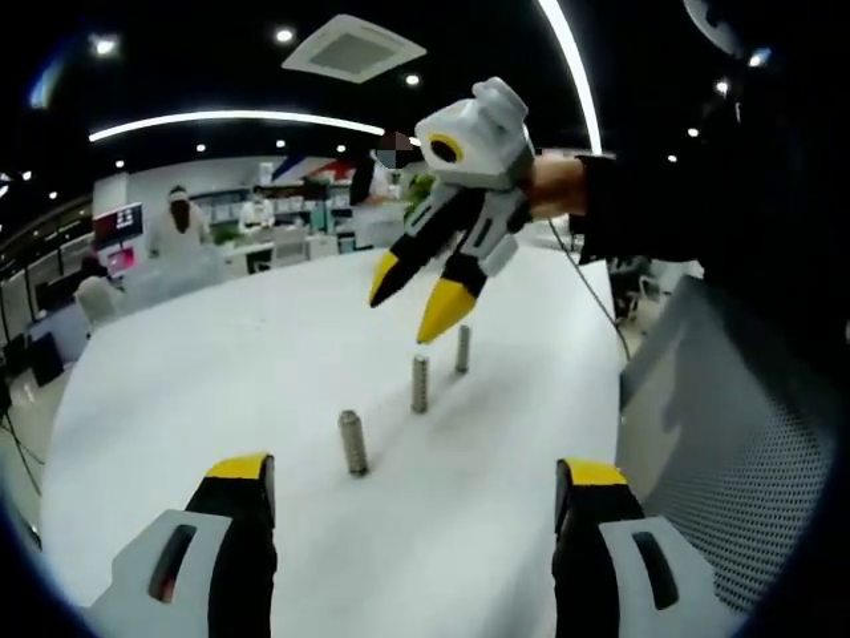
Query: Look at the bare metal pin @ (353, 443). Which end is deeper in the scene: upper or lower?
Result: lower
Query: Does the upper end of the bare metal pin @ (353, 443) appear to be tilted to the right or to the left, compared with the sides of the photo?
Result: left
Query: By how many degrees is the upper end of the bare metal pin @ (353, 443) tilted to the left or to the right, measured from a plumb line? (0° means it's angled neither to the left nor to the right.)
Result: right by 1°
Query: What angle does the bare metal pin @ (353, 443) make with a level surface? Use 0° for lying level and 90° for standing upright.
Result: 89°
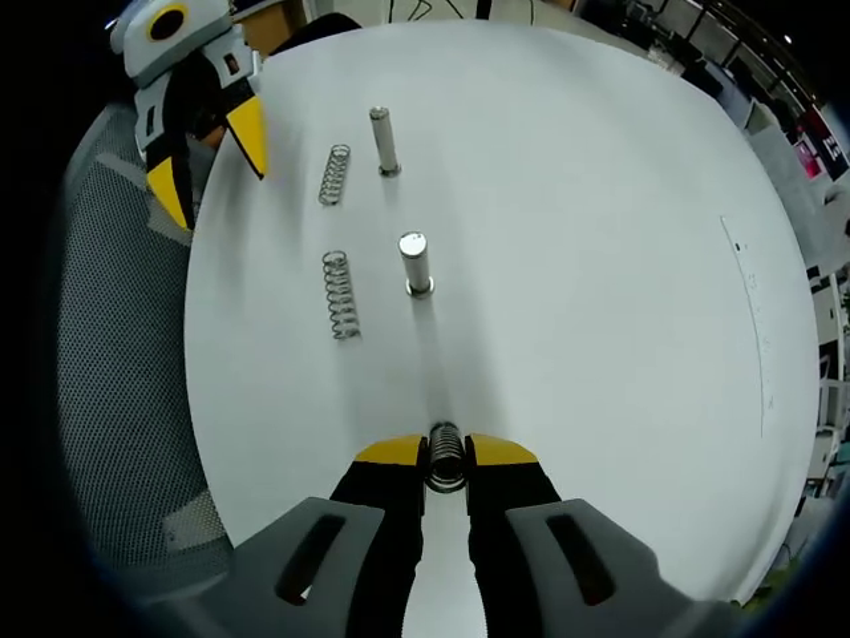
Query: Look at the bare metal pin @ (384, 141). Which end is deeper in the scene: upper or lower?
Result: lower
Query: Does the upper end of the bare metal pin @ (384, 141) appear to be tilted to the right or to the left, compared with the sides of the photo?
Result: left
